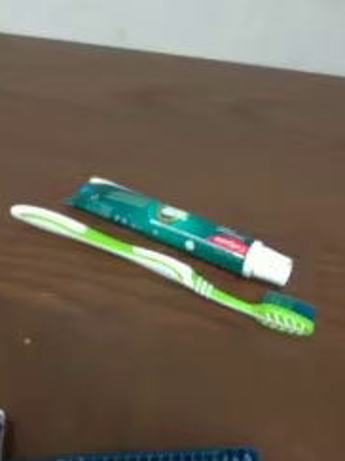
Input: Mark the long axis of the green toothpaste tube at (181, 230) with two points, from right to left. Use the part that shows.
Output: (289, 275) and (74, 186)
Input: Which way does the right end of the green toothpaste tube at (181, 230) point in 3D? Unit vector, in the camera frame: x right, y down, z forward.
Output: [0.86, 0.35, -0.38]
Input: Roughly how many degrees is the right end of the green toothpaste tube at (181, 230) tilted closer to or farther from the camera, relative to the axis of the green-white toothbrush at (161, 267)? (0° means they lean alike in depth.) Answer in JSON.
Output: {"direction": "closer", "degrees": 7}
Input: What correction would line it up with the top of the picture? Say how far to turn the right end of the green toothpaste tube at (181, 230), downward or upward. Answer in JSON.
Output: {"turn": "up", "degrees": 22}
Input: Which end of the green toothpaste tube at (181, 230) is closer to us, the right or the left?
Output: The right end
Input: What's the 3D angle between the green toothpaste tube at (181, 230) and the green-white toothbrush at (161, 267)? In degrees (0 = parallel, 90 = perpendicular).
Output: 7°
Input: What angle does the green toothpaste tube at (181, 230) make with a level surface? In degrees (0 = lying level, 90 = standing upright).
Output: 4°
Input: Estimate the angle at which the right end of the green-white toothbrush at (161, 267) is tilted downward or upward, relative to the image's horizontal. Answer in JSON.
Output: {"direction": "down", "degrees": 23}
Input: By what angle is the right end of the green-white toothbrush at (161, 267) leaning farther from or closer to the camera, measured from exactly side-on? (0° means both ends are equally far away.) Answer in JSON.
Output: {"direction": "closer", "degrees": 16}
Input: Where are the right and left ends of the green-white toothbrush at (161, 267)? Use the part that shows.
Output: (312, 332) and (14, 203)
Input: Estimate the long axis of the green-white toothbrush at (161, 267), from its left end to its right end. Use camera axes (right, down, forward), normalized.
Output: [0.89, 0.36, -0.27]
